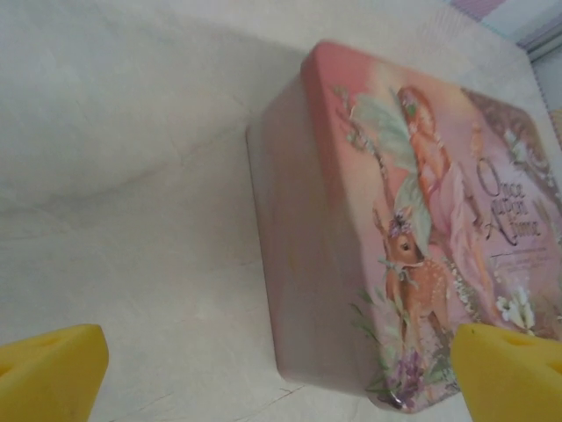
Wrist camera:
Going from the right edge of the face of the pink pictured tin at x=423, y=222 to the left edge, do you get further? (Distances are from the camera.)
nope
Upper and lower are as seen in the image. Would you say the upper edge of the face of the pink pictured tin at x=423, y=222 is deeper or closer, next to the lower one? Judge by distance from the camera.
deeper
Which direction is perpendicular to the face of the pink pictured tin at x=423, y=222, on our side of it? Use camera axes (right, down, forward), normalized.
(0.52, -0.28, -0.81)
